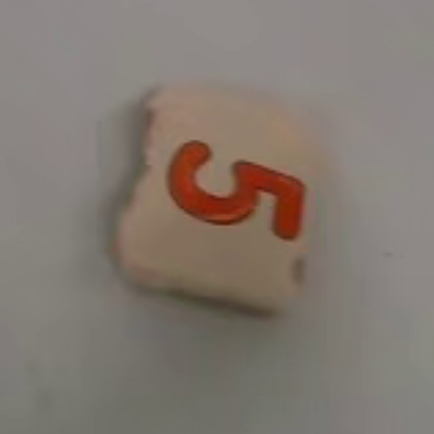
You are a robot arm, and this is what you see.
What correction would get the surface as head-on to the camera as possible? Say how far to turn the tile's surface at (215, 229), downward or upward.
turn it 29 degrees down
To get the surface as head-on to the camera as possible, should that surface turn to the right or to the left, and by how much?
turn it 13 degrees left
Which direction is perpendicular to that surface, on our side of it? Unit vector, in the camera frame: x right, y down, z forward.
[0.20, -0.48, -0.85]
